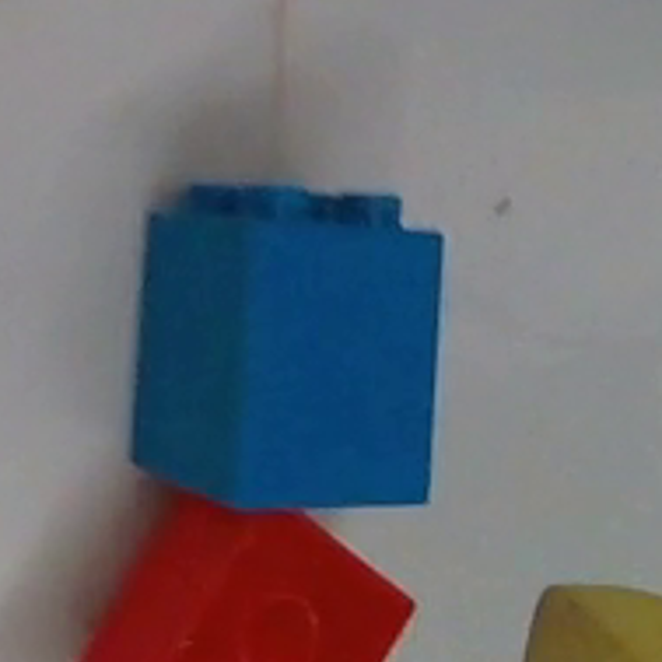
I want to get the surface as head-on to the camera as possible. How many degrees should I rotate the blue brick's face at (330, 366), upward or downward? Turn it upward by 8°.
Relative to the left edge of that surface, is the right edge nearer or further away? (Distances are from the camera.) Further away.
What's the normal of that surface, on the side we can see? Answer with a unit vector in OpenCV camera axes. (0.57, 0.09, -0.82)
